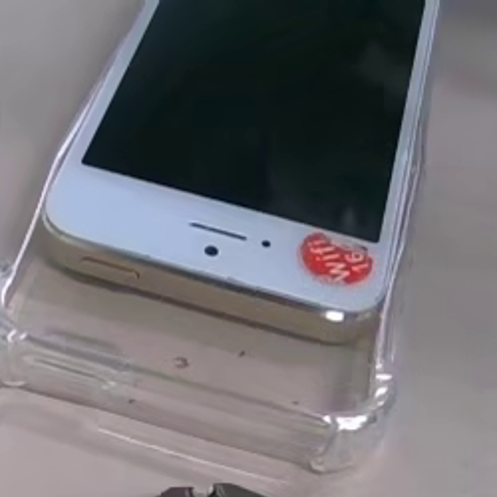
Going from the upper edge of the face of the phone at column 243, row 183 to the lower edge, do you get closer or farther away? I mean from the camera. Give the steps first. Normal (right, down, forward): [0.18, -0.71, -0.68]
Result: closer
